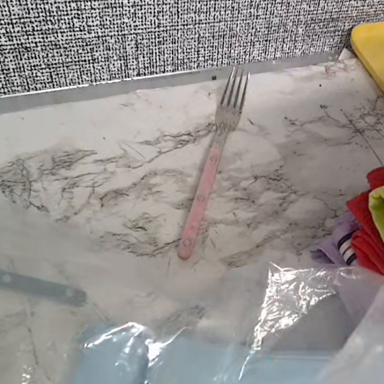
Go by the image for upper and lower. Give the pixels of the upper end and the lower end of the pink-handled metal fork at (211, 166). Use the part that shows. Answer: (241, 69) and (182, 259)
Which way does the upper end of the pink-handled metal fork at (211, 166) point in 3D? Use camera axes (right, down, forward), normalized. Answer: x=0.26, y=-0.75, z=0.61
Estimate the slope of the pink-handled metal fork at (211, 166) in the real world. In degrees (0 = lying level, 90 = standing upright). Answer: 0°
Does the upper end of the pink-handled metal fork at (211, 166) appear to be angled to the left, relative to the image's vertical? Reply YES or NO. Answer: NO
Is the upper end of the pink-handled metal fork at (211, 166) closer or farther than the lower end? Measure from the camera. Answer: Farther
